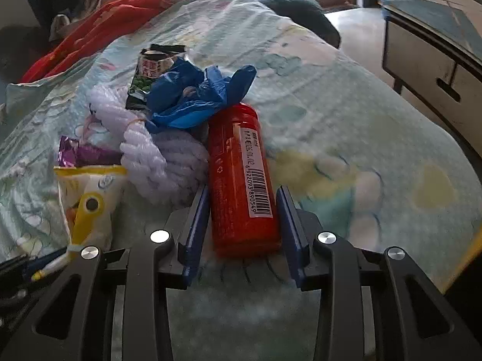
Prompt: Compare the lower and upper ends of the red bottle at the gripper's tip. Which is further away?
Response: upper

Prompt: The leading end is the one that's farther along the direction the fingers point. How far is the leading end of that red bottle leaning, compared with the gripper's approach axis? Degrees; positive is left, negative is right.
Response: 6

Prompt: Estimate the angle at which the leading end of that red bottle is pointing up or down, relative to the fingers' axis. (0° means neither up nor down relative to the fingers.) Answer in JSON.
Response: {"direction": "up", "degrees": 34}

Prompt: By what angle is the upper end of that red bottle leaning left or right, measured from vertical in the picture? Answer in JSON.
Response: {"direction": "left", "degrees": 5}

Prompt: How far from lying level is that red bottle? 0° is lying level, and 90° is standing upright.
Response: 2 degrees

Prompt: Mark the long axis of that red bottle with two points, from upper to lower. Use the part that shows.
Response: (233, 104) and (247, 257)

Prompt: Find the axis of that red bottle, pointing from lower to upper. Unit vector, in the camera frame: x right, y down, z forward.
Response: x=-0.08, y=-0.87, z=0.49

